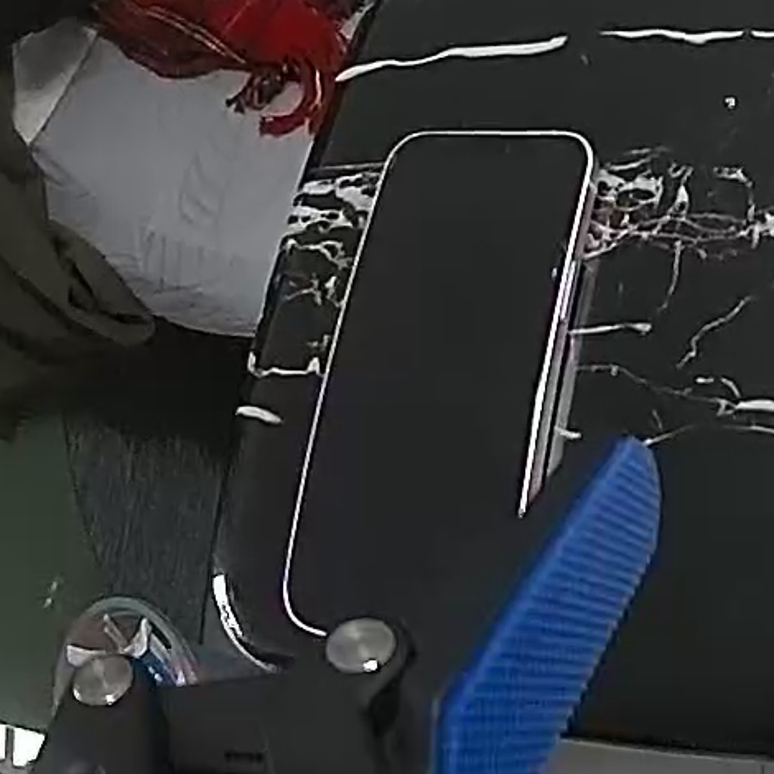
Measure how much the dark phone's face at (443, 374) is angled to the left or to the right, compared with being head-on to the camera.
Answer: Left by 31 degrees.
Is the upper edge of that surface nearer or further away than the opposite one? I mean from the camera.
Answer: Further away.
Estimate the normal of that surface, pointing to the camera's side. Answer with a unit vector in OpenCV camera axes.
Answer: x=-0.53, y=-0.33, z=-0.78
